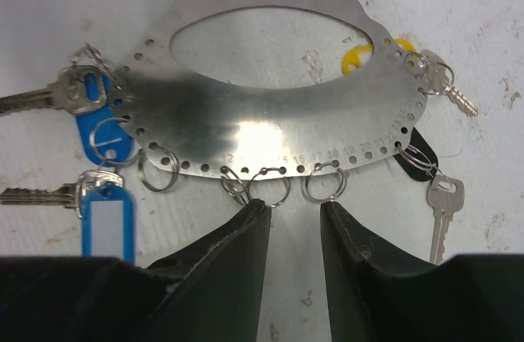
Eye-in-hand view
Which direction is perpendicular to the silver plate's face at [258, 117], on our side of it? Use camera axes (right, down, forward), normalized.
(0.04, -0.17, -0.98)
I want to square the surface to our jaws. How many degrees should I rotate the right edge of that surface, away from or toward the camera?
Turn it 9° toward the camera.
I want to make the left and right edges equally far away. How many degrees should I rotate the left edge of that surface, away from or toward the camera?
Turn it 2° away from the camera.
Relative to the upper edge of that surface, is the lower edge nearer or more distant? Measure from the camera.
Nearer.
